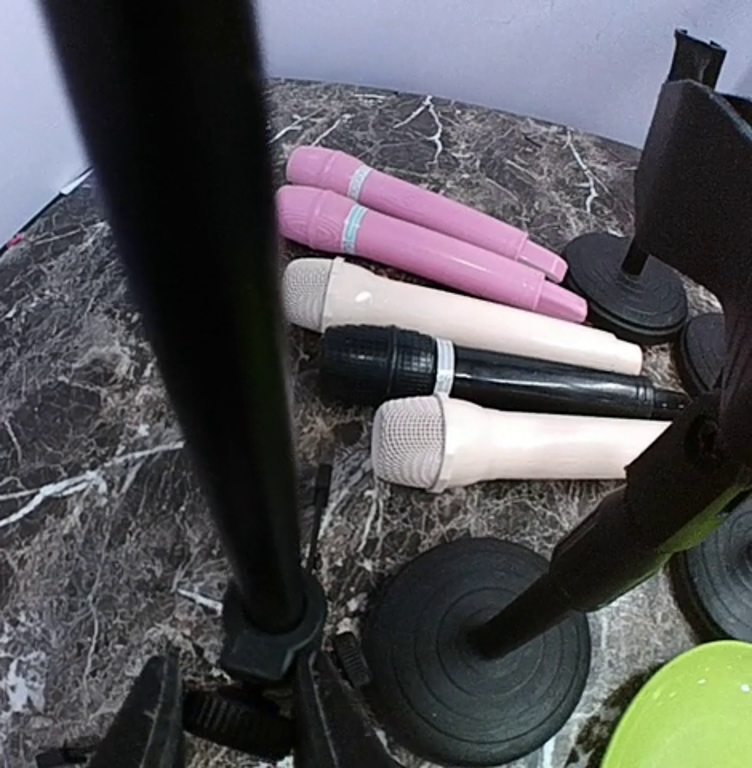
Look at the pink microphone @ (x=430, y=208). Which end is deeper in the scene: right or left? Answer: Left
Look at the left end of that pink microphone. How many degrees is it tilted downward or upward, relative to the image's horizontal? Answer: Up by 23 degrees
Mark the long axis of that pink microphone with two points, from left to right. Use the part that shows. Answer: (x=290, y=155) and (x=565, y=272)
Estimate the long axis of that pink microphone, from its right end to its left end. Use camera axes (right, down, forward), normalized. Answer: (-0.87, -0.47, 0.18)
